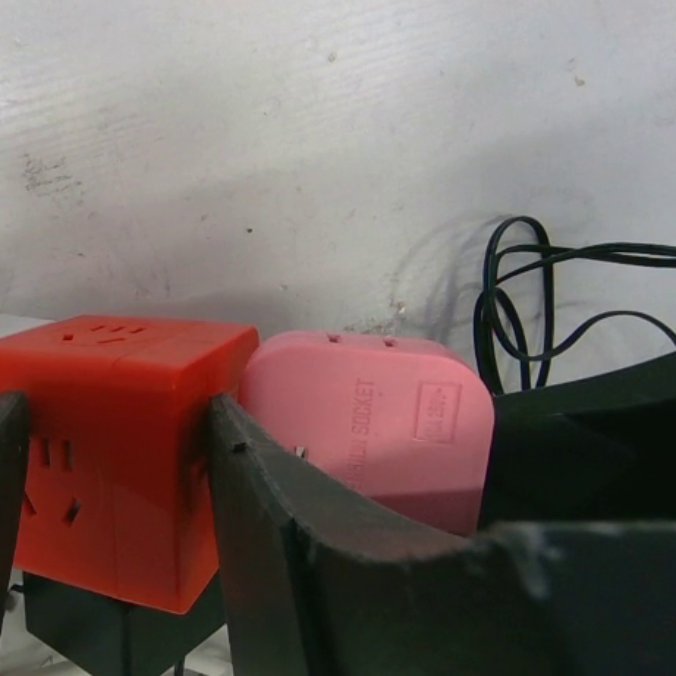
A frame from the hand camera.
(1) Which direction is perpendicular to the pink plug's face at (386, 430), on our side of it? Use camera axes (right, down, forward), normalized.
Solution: x=0.11, y=0.20, z=-0.97
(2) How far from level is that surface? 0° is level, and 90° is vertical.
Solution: 23 degrees
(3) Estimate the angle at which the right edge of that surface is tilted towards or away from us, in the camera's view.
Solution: away from us by 10 degrees
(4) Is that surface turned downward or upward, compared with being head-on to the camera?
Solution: downward
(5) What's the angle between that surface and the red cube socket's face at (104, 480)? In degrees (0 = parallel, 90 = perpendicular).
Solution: 18 degrees
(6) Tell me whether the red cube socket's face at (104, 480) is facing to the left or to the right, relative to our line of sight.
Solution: to the left
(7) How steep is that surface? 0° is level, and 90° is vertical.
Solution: 40 degrees
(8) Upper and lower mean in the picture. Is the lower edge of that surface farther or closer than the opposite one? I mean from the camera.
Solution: farther
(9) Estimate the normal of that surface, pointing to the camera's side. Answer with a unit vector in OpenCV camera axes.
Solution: x=-0.20, y=0.18, z=-0.96
